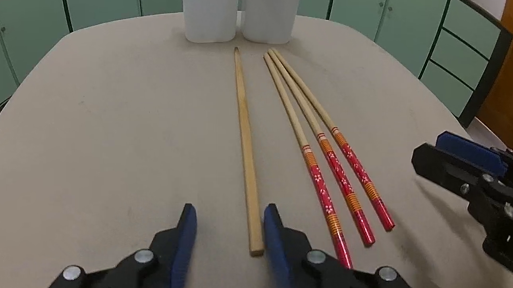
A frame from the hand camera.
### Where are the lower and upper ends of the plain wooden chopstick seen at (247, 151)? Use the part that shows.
(256, 256) and (235, 47)

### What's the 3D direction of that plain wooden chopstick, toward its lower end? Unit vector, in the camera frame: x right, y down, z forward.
(0.10, 0.71, -0.70)

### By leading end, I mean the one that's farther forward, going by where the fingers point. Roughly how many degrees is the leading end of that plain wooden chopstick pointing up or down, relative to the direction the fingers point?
Up by 32°

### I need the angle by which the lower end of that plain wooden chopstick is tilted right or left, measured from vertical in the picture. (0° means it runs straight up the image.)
Right by 6°

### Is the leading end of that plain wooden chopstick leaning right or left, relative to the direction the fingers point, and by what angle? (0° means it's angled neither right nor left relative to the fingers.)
Left by 1°

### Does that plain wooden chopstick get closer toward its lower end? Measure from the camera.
Yes

